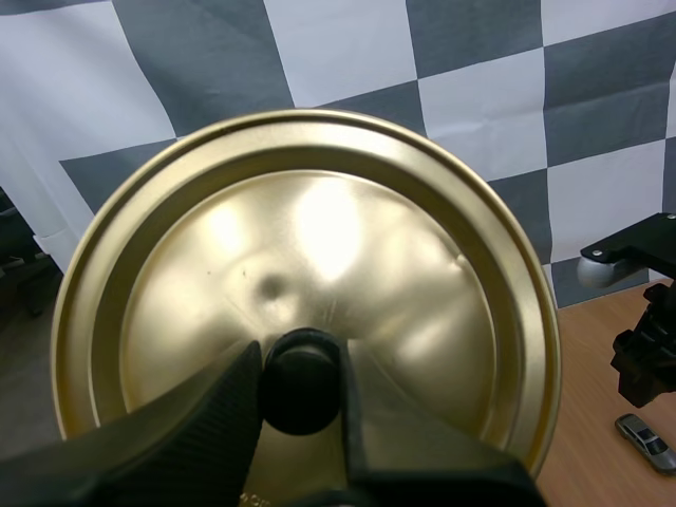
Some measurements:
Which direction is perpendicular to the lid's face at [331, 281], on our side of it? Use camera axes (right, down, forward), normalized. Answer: (-0.05, -0.03, -1.00)
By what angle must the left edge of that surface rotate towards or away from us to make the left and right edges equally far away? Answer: Turn it 4° towards us
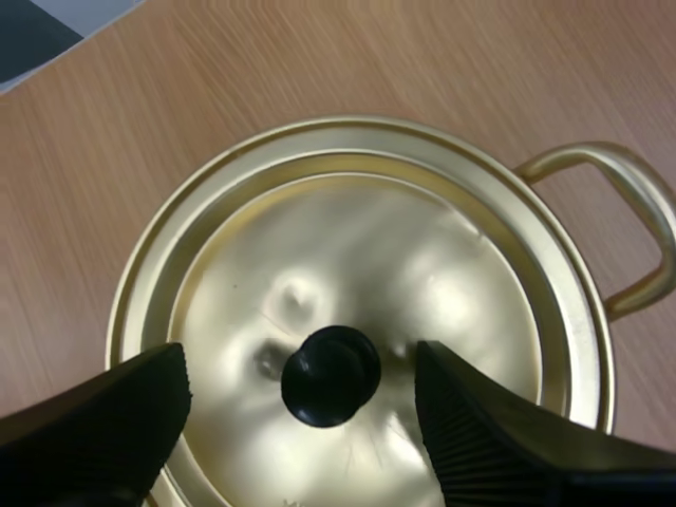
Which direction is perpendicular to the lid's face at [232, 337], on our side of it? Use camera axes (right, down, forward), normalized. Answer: (-0.19, -0.05, -0.98)
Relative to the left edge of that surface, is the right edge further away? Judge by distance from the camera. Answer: No
